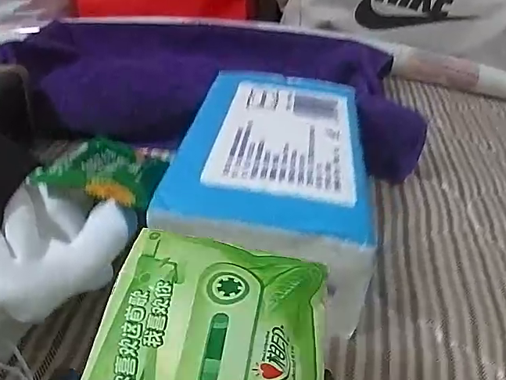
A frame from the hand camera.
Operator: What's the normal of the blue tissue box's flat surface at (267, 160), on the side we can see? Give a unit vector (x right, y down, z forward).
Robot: [0.07, -0.82, -0.56]
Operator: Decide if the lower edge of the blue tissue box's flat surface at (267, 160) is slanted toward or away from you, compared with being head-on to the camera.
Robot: toward
